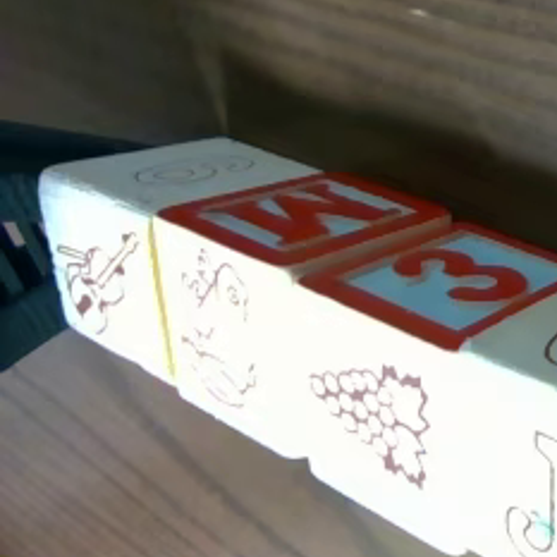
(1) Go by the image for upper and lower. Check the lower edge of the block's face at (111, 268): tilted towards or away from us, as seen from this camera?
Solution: Away from us
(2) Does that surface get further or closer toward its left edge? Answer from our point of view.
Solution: Further
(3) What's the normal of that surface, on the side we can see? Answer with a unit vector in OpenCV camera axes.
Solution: x=-0.82, y=0.28, z=-0.50
